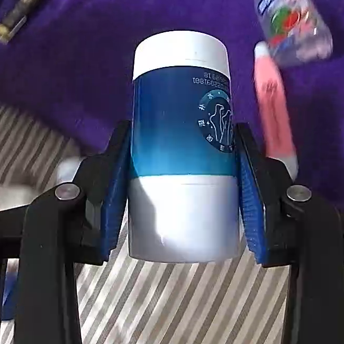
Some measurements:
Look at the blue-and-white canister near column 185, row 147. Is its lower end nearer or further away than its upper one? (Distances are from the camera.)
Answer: Nearer.
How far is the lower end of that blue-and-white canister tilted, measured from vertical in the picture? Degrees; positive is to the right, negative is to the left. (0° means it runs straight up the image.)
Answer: -1
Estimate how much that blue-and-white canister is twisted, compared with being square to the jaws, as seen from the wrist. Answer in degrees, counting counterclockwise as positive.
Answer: -1
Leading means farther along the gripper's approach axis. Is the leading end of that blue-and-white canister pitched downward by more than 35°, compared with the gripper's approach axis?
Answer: No.
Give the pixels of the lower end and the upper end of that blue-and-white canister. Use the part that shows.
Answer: column 182, row 262 and column 187, row 30
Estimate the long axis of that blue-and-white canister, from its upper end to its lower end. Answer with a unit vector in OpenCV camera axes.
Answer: [-0.03, 1.00, -0.08]
